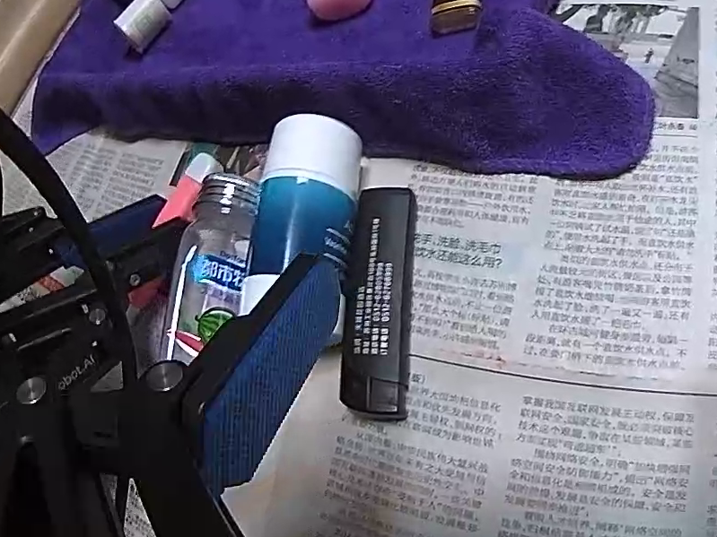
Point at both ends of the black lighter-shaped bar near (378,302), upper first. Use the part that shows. (389,185) and (374,419)
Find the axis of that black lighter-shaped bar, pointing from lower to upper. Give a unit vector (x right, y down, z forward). x=0.11, y=-0.94, z=0.33
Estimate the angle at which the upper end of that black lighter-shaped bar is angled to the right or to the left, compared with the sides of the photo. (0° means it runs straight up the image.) right by 4°
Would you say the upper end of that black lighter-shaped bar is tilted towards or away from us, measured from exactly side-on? away
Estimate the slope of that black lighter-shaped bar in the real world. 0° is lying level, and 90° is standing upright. 1°
